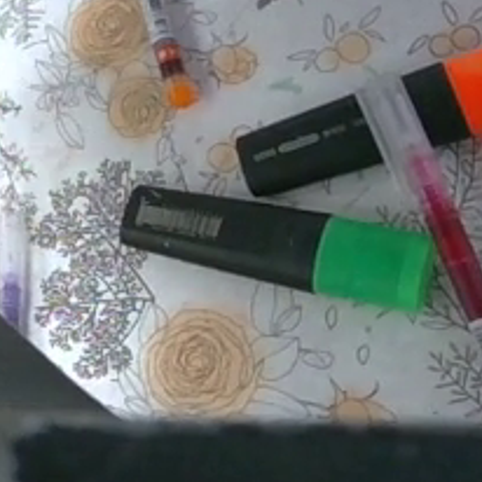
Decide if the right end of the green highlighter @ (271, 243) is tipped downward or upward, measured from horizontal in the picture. down
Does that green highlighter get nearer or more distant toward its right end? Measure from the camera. nearer
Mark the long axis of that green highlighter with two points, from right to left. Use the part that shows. (434, 277) and (123, 213)
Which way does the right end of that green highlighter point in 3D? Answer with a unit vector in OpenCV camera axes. (0.91, 0.18, -0.37)
